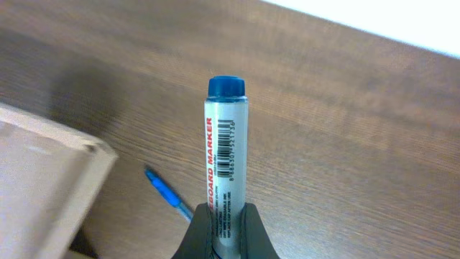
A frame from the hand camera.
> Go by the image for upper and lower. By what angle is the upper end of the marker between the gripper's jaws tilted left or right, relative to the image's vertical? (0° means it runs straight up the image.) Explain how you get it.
Ends: upper 226,75; lower 228,258
Result: Left by 1°.
